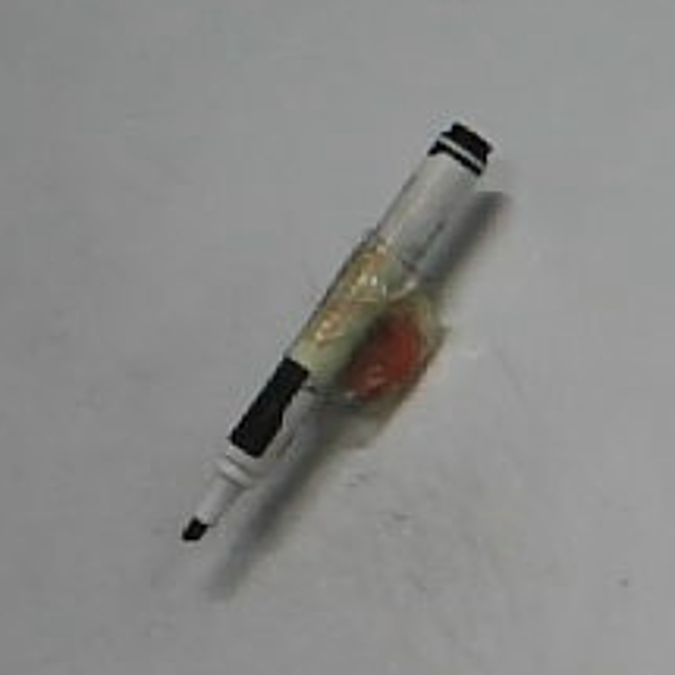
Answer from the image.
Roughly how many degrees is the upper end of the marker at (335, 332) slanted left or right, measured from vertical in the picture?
36 degrees right

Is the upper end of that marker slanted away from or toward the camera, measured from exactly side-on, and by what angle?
3 degrees toward

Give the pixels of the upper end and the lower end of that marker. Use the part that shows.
(479, 136) and (183, 538)

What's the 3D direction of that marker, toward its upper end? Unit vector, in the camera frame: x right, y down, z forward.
x=0.57, y=-0.82, z=-0.05

